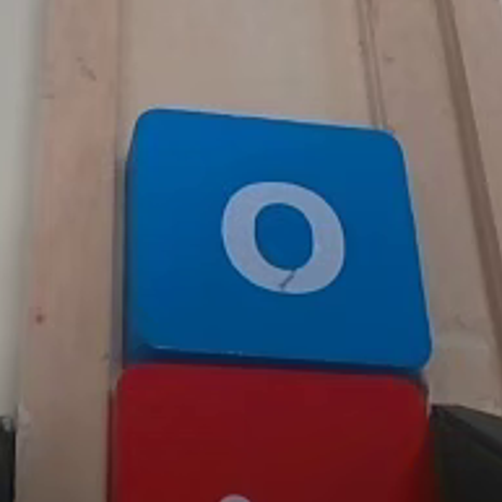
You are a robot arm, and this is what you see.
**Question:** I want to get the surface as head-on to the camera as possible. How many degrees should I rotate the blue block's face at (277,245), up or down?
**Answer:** Turn it 39 degrees down.

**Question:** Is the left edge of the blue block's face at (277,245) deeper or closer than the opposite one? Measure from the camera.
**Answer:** Closer.

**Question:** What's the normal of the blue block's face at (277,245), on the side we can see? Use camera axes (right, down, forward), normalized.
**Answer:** (0.23, -0.61, -0.76)

